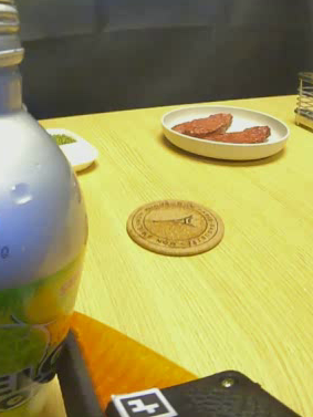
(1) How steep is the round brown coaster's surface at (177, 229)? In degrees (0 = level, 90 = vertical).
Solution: 2°
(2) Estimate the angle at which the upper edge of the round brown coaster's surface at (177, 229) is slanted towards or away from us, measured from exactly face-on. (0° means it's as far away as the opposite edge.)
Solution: away from us by 54°
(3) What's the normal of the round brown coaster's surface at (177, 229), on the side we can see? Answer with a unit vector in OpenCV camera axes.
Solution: x=0.05, y=-0.85, z=-0.53
